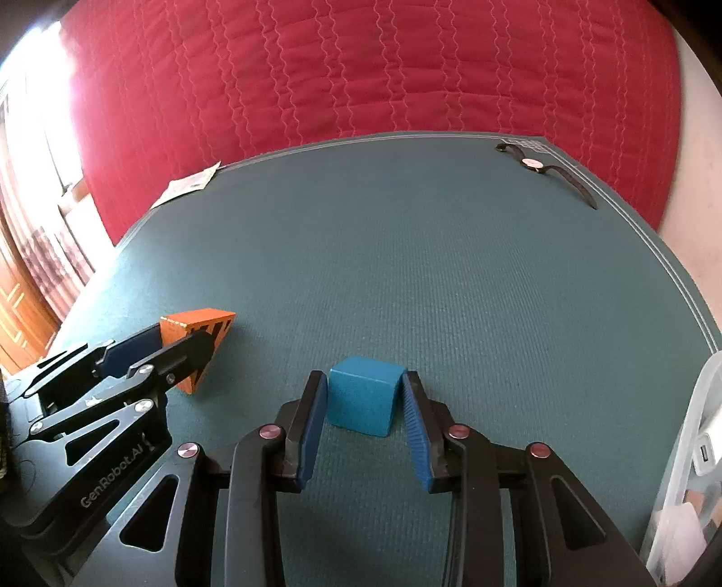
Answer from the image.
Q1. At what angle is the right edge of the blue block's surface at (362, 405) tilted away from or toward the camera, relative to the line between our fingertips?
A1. Toward the camera by 18°.

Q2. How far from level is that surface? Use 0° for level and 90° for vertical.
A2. 46°.

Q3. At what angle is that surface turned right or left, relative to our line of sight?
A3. Left by 19°.

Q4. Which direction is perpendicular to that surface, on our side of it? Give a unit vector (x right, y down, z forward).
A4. [-0.31, 0.05, -0.95]

